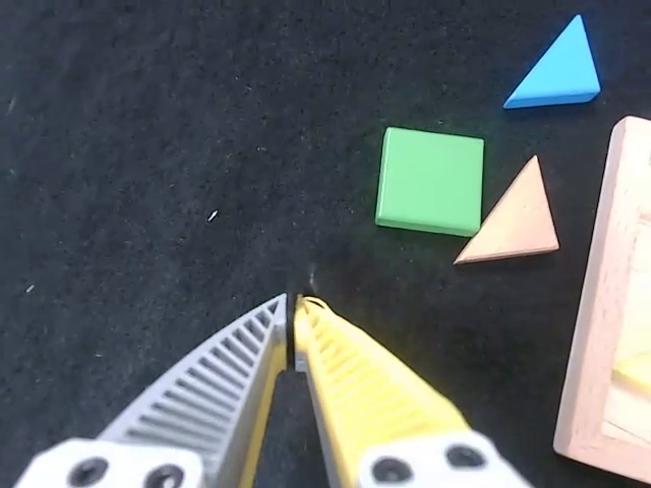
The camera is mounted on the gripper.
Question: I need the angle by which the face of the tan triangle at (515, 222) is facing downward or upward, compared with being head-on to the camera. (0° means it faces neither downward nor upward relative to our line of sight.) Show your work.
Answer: Normal (right, down, forward): x=-0.04, y=-0.23, z=-0.97
Result: 17° up

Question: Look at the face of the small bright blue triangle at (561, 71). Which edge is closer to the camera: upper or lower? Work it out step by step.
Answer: Normal (right, down, forward): x=-0.05, y=-0.21, z=-0.98
Result: lower

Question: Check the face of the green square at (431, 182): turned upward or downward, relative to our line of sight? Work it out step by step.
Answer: Normal (right, down, forward): x=0.02, y=-0.22, z=-0.98
Result: up

